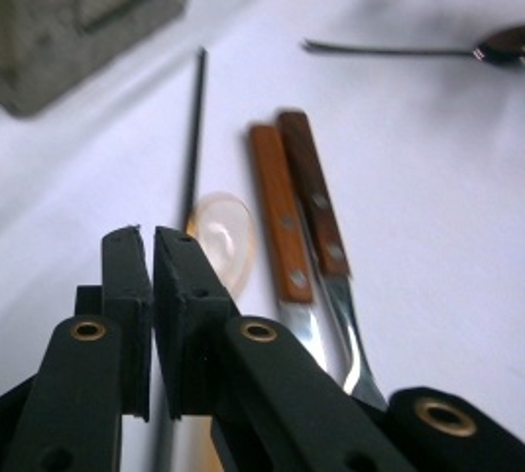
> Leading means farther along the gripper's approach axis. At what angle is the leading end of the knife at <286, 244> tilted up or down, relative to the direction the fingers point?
44 degrees up
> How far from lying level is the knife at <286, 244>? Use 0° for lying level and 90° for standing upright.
3 degrees
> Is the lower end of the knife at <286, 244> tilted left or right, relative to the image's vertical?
right
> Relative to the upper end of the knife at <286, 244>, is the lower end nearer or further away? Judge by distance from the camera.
nearer
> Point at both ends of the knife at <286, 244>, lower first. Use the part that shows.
<311, 369> and <262, 124>
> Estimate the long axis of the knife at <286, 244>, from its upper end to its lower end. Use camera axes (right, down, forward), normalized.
(0.14, 0.88, -0.45)
